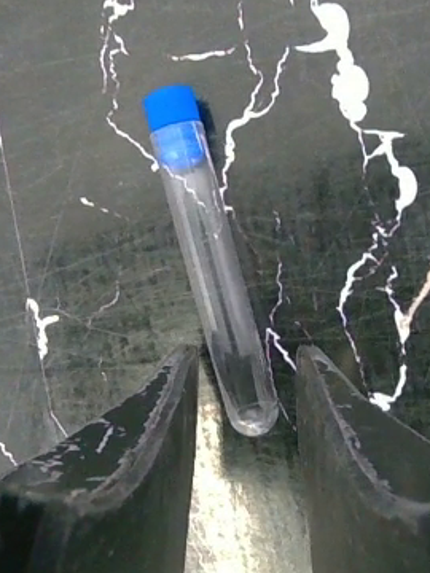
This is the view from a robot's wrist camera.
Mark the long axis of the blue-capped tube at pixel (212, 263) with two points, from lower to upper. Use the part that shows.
(256, 436) and (166, 87)
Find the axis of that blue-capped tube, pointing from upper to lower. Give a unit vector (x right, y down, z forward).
x=0.25, y=0.97, z=0.03
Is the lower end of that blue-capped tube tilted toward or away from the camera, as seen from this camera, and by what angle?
0 degrees
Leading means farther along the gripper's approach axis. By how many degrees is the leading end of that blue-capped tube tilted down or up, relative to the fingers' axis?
43 degrees up
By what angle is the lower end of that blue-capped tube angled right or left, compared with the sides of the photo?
15 degrees right
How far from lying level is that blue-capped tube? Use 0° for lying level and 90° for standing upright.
2 degrees
